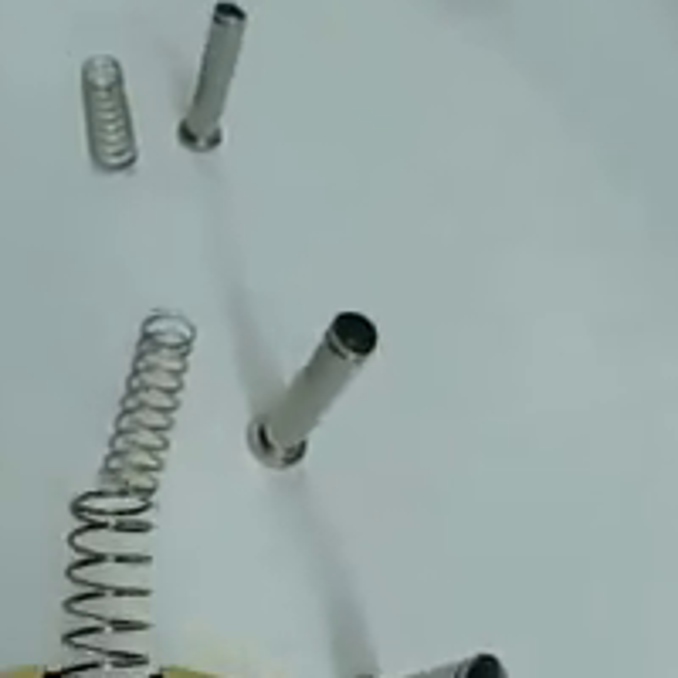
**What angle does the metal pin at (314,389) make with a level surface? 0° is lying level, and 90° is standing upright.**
88 degrees

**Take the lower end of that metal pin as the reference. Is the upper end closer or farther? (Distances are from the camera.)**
Closer

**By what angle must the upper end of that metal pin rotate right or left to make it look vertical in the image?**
Turn it left by 37 degrees

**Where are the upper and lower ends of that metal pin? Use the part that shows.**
(367,319) and (260,458)

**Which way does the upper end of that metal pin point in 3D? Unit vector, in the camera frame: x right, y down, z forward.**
x=0.39, y=-0.54, z=-0.75

